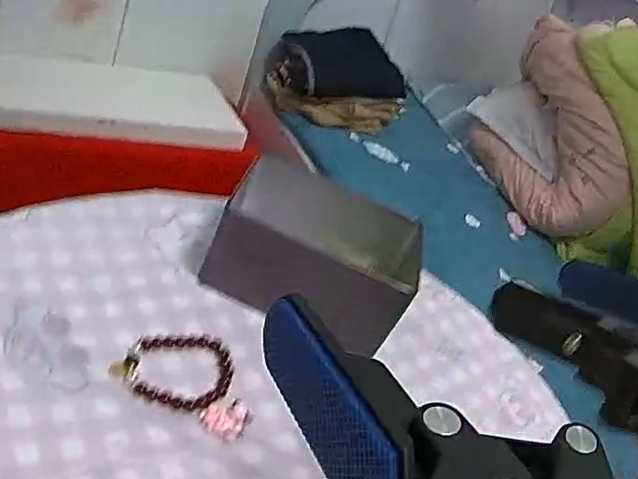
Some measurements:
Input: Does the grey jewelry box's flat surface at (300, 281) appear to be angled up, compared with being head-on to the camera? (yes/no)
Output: no
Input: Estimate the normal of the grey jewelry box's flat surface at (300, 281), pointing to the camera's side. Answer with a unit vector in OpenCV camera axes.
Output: x=-0.17, y=0.50, z=-0.85
